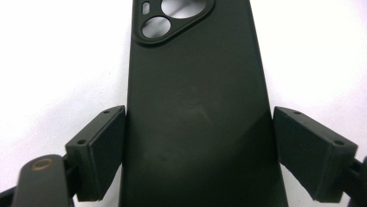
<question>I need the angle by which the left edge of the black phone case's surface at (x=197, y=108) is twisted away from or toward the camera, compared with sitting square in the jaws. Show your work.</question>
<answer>Normal (right, down, forward): [-0.04, -0.31, -0.95]
Line between the fingertips: [1.00, 0.00, 0.00]
Result: 3 degrees away from the camera</answer>
